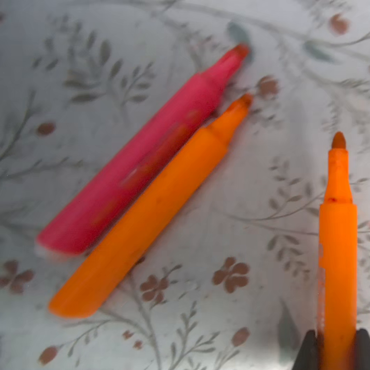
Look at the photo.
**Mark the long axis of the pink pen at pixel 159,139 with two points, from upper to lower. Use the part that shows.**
246,45 and 49,258

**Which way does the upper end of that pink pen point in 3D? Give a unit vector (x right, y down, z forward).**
x=0.62, y=-0.77, z=-0.16

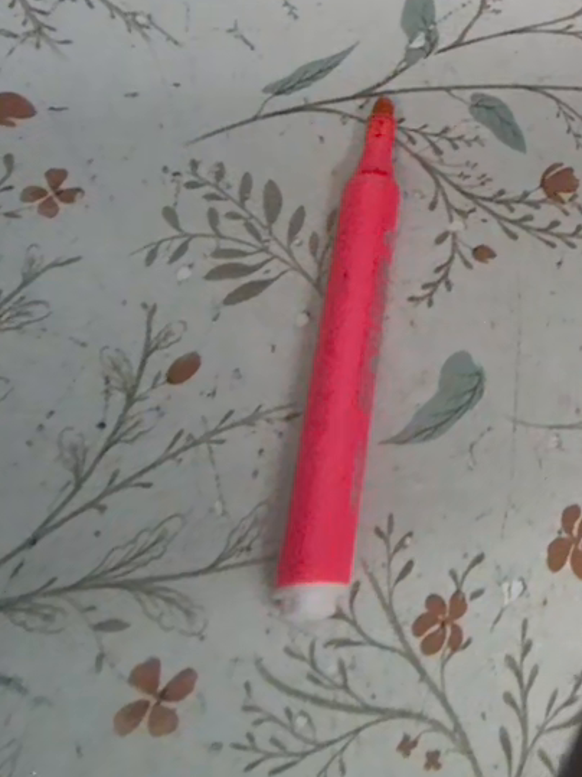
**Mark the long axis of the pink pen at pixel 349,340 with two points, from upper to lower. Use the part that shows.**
385,99 and 309,620

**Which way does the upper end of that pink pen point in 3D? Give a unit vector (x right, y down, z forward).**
x=0.10, y=-0.96, z=0.26

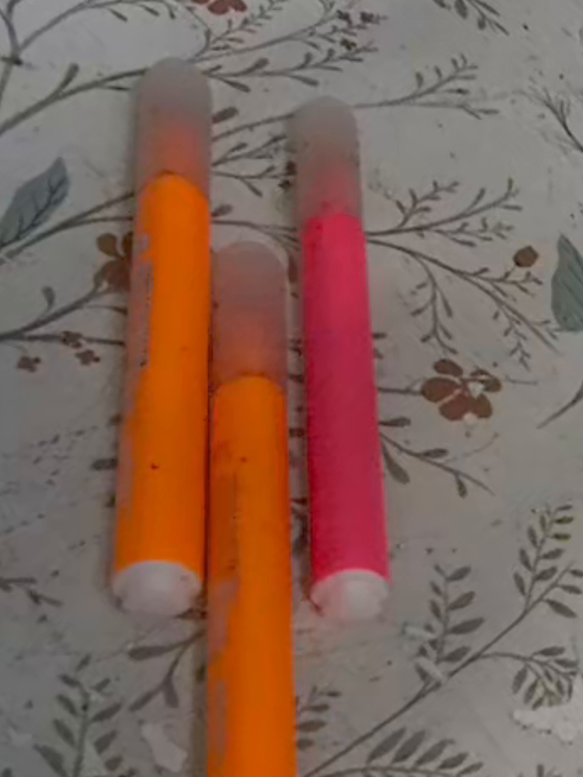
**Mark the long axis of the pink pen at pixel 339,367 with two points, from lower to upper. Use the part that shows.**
355,621 and 322,98

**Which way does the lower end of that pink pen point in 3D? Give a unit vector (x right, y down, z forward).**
x=0.02, y=0.82, z=-0.57

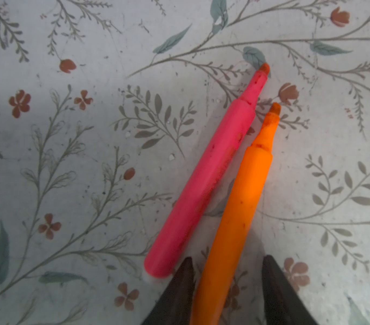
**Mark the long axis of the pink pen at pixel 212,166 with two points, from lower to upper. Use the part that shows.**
152,276 and 267,64

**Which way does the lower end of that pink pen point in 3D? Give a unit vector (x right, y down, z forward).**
x=-0.50, y=0.86, z=0.04

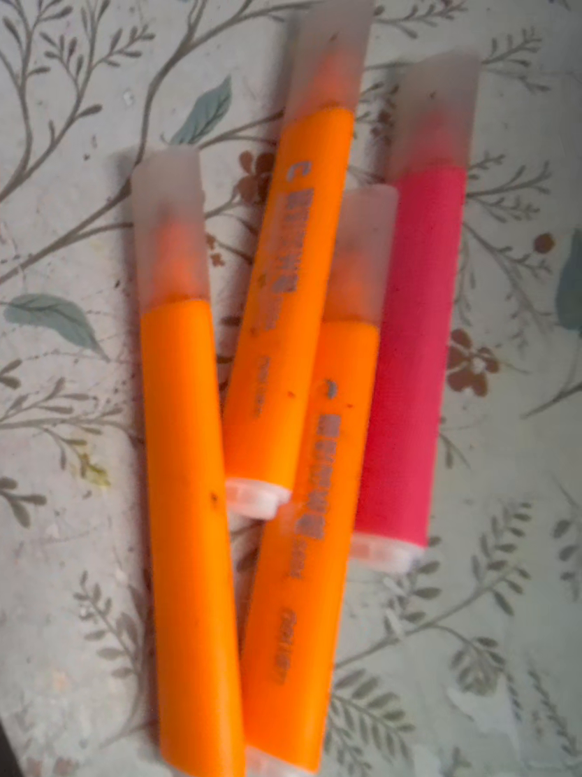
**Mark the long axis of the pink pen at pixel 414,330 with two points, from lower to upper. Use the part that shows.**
386,571 and 448,51

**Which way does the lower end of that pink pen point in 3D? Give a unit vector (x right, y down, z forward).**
x=-0.11, y=0.92, z=-0.38

